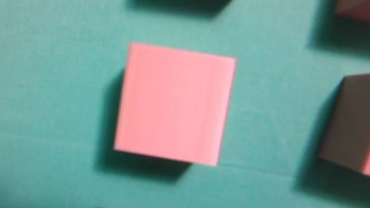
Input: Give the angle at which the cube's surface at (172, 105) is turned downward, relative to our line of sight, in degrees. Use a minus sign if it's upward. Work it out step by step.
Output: Normal (right, down, forward): [0.04, 0.01, -1.00]
Result: 1
